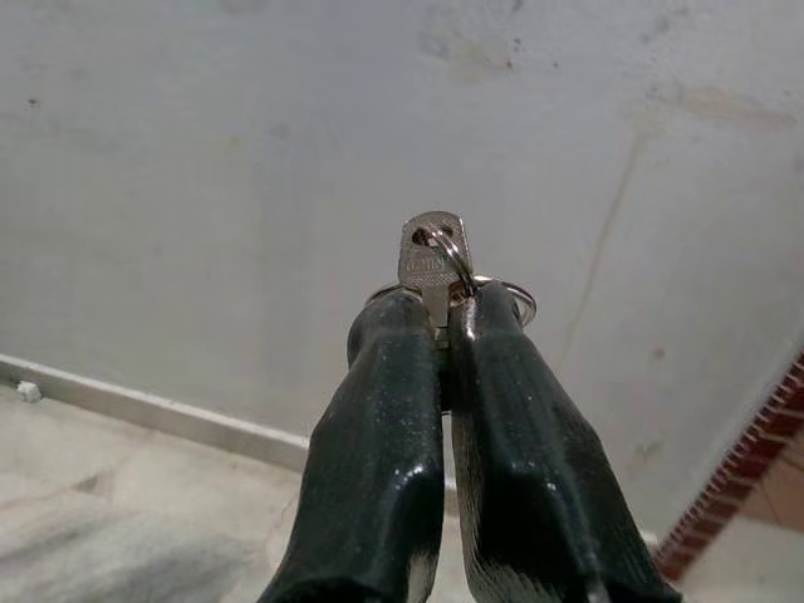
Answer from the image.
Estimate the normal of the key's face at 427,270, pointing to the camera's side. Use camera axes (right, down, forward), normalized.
x=-0.21, y=-0.44, z=-0.87
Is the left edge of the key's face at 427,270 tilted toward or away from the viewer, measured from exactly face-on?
Away.
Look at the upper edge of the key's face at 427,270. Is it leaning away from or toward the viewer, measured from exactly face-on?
Away.
